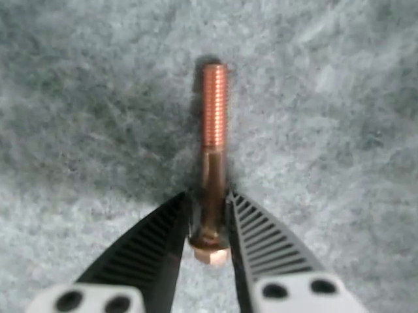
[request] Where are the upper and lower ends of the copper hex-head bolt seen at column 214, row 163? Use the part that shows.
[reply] column 217, row 64 and column 210, row 264
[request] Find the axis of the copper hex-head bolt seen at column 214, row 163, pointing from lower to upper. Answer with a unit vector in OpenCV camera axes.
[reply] x=0.02, y=-0.94, z=-0.35
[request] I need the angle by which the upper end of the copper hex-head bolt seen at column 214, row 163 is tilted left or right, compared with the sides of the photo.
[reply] 2 degrees right
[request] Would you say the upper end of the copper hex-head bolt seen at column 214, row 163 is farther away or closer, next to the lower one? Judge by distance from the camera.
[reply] Closer
